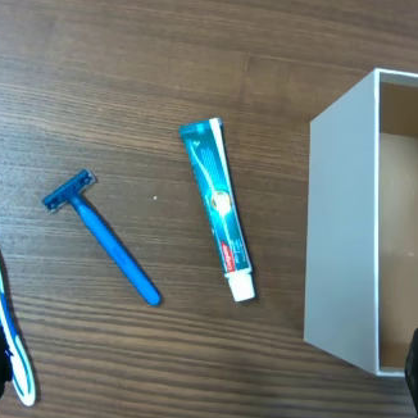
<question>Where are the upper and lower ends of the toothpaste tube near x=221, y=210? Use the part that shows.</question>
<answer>x=198, y=122 and x=245, y=300</answer>
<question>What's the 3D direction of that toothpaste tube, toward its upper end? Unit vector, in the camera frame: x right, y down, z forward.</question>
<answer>(-0.25, -0.95, 0.18)</answer>
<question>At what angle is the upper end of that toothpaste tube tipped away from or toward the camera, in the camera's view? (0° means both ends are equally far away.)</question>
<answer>10 degrees away</answer>
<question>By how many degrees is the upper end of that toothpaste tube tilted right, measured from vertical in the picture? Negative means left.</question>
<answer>-15</answer>
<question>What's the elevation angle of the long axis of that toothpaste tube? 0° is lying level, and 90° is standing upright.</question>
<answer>5 degrees</answer>
